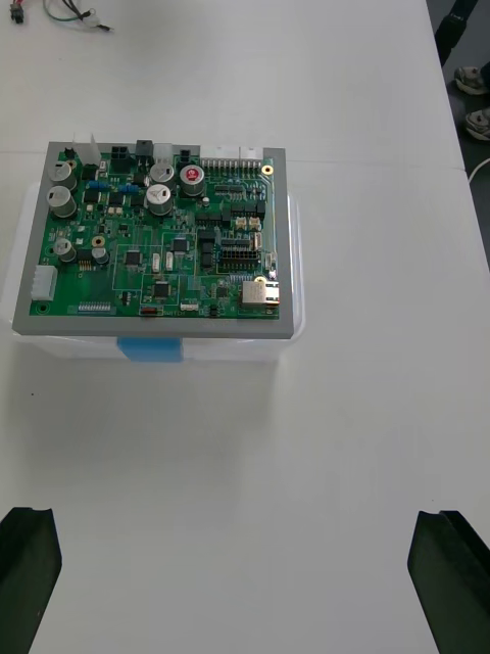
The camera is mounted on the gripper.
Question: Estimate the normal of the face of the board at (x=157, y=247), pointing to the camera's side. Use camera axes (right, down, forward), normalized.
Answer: x=0.04, y=-0.32, z=-0.95

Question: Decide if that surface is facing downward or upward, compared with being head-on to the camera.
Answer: up

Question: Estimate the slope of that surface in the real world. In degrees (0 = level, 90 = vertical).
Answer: 1°

